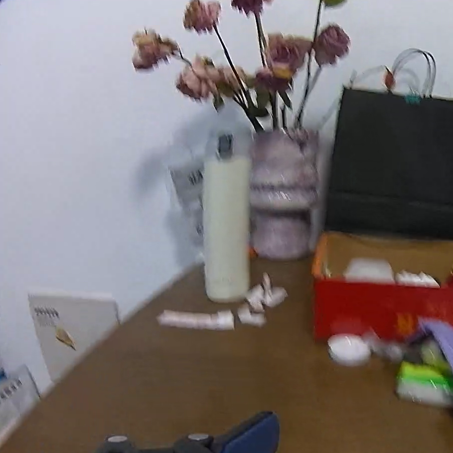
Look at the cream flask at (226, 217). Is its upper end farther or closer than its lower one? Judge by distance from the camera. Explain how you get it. Ends: upper (230, 133); lower (228, 302)
Axis, lower to upper (right, down, forward): x=-0.02, y=-0.98, z=-0.20
Result: Closer.
